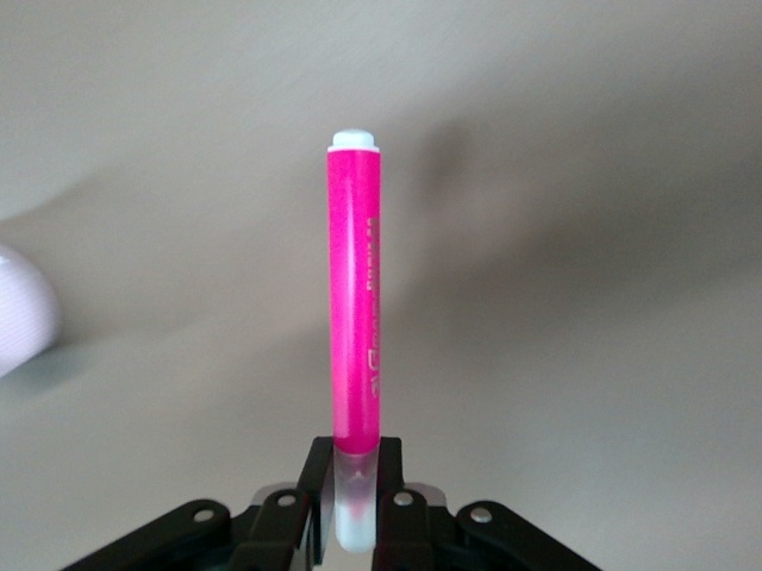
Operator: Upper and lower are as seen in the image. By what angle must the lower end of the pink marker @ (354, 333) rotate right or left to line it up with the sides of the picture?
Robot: 0 degrees.
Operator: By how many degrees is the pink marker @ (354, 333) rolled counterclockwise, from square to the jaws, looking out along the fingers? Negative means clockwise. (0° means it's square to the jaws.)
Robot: -2
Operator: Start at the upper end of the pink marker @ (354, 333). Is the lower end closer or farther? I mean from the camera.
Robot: Farther.
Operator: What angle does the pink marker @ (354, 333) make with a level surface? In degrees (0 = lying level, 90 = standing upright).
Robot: 14 degrees.
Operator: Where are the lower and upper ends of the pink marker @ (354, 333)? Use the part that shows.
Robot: (356, 551) and (353, 130)
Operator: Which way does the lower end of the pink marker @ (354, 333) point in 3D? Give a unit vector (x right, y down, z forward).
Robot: (-0.01, 0.98, 0.20)
